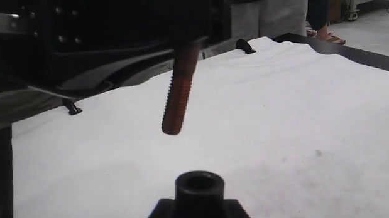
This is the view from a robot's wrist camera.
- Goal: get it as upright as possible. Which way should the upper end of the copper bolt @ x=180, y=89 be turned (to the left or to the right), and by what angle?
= turn it 23° left
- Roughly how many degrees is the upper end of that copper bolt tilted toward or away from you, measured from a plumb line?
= 6° away
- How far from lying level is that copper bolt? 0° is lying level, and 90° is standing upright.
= 66°
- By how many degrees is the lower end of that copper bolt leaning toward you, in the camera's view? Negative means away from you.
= -16
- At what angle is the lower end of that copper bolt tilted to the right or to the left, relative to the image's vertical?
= 11° left
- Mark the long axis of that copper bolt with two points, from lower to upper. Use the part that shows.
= x=170, y=135 and x=189, y=42
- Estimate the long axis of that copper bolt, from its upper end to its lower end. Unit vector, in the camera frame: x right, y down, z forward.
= (-0.21, 0.92, 0.32)
